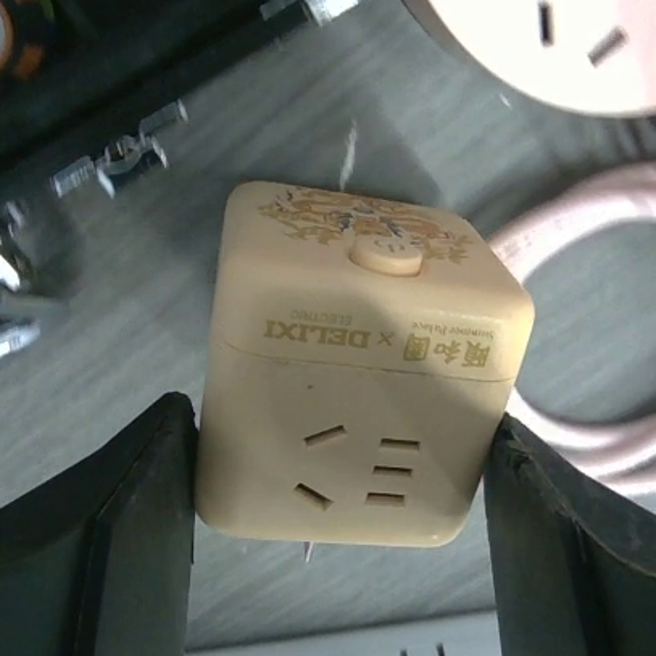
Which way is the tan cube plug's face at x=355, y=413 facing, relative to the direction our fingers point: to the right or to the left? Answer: Right
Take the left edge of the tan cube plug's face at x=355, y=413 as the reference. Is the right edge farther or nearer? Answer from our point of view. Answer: Farther
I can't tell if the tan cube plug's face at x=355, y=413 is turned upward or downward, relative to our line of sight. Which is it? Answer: Down
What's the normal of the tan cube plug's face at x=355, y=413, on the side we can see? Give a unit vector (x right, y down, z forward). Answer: [0.10, 0.44, -0.89]
